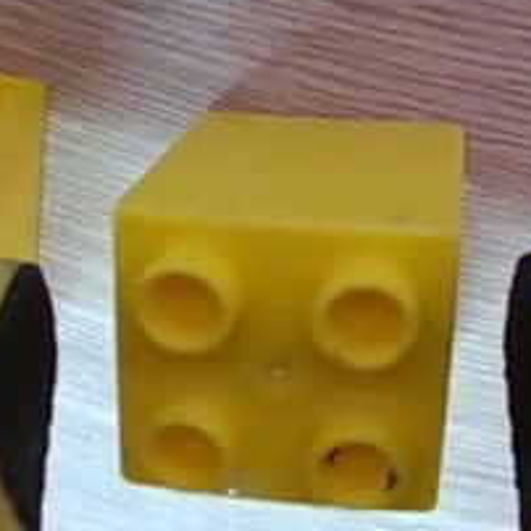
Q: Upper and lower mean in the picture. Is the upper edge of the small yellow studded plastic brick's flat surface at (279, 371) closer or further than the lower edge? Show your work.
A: Normal (right, down, forward): x=-0.15, y=0.36, z=-0.92
Result: Closer.
